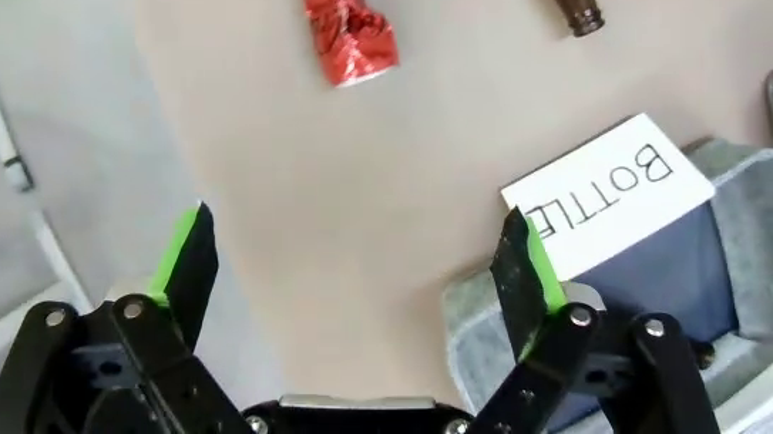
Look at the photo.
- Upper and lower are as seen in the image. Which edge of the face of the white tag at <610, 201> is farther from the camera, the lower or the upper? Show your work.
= Normal (right, down, forward): (-0.39, -0.59, -0.71)
Result: Upper.
